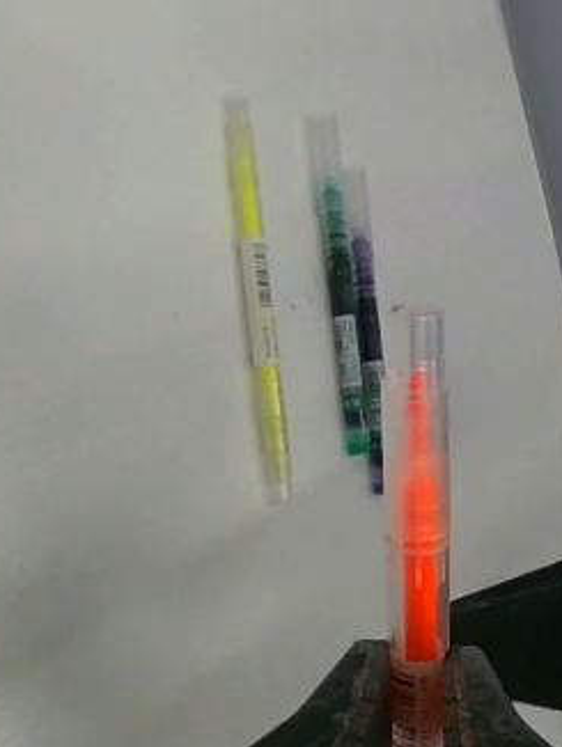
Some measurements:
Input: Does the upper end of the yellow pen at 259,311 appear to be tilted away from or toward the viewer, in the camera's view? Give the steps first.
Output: Ends: upper 235,99; lower 281,500
Axis, lower to upper (right, down, forward): x=-0.10, y=-0.98, z=0.14
Result: Away from the viewer
